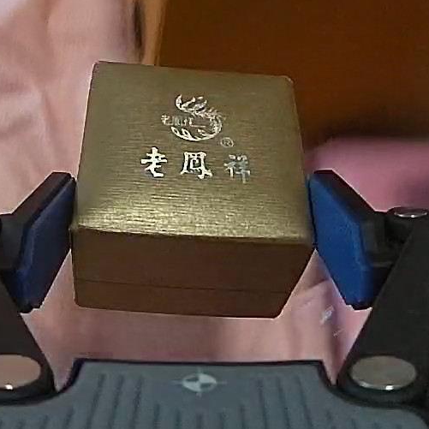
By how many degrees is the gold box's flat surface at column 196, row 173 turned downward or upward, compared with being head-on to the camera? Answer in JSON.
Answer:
{"direction": "up", "degrees": 37}
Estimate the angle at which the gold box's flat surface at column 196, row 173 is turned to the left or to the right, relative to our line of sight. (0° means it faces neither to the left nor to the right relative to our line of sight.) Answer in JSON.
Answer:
{"direction": "right", "degrees": 5}
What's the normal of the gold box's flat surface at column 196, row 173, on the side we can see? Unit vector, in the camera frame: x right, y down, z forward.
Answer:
(0.09, -0.55, -0.83)
